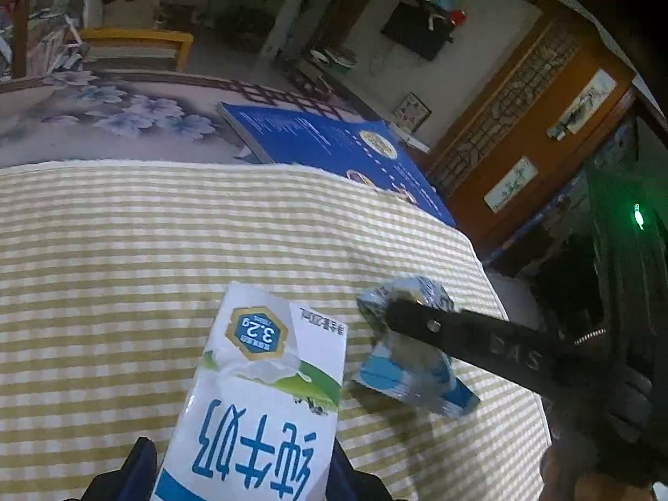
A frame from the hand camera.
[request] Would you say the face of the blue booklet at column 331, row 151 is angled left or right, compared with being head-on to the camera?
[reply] right
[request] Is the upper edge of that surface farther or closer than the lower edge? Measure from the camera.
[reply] farther
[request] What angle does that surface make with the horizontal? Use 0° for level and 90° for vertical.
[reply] 2°
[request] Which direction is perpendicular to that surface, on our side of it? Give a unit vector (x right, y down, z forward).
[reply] [0.52, -0.63, -0.58]
